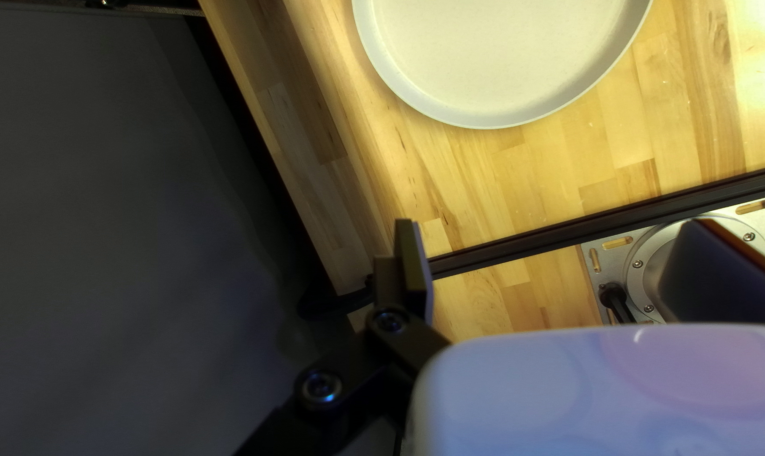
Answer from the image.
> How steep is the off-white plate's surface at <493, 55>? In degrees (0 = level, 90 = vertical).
1 degree
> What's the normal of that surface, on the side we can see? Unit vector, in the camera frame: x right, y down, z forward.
(-0.15, 0.39, -0.91)
